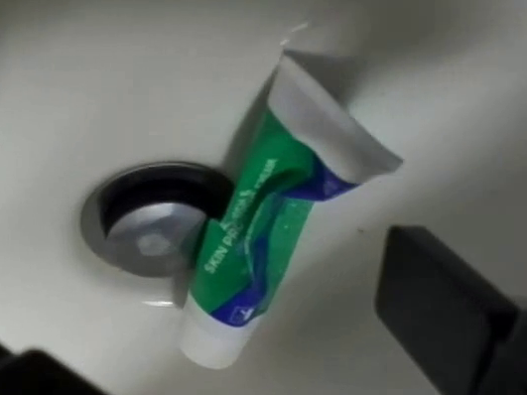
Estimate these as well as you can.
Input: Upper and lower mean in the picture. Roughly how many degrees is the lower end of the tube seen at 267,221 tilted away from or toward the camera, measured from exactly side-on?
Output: 40 deg away
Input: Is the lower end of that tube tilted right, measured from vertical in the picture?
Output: no
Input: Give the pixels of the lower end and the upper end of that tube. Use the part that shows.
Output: 189,358 and 347,79
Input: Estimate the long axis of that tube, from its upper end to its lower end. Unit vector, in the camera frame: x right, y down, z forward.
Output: (-0.37, 0.71, 0.60)
